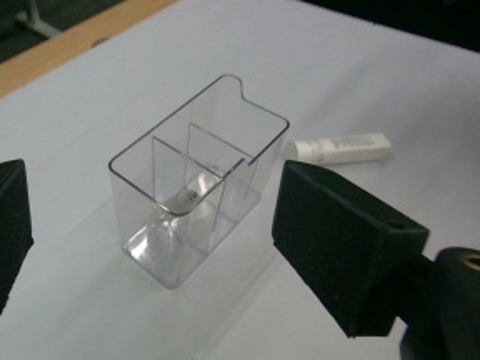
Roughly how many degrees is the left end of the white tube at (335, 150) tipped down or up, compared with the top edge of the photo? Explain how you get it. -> Ends: left (285, 154); right (390, 146)
Result: Down by 4°
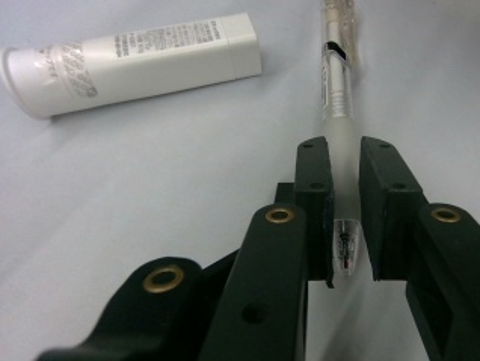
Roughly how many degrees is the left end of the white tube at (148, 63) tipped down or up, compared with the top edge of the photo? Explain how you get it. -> Ends: left (9, 92); right (257, 40)
Result: Down by 12°
